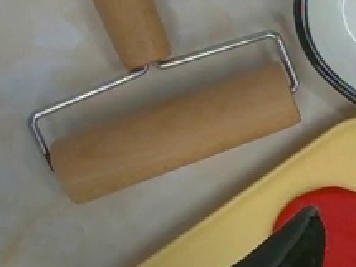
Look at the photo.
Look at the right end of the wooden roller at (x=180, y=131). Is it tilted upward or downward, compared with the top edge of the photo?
Up

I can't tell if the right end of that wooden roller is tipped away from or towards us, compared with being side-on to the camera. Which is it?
Towards

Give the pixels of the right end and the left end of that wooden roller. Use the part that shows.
(x=291, y=89) and (x=58, y=178)

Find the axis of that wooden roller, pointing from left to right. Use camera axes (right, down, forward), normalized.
(0.91, -0.37, -0.20)

